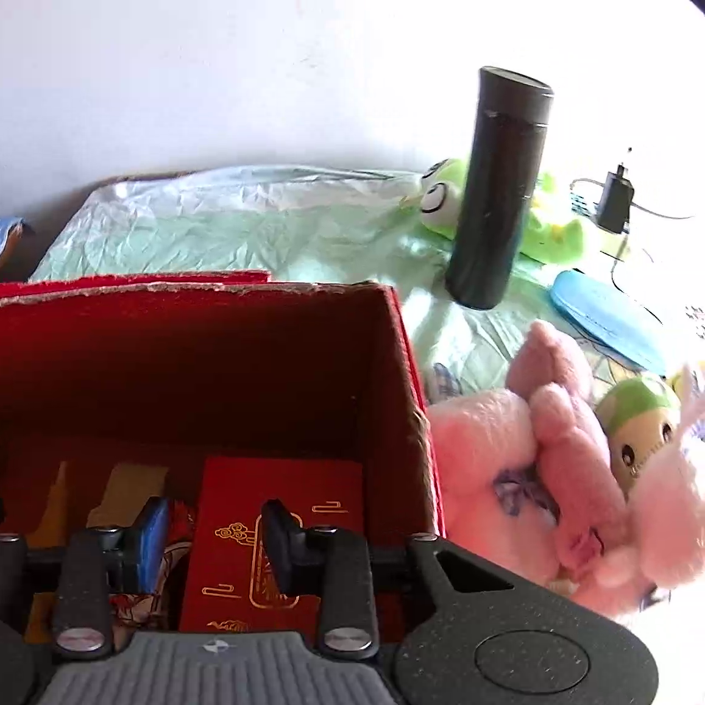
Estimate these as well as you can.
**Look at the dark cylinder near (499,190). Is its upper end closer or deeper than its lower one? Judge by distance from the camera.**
closer

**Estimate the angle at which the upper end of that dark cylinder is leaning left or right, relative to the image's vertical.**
right by 13 deg

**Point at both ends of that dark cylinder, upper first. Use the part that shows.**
(519,74) and (467,306)

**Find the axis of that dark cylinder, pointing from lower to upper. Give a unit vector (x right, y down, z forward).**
x=0.11, y=-0.68, z=-0.72

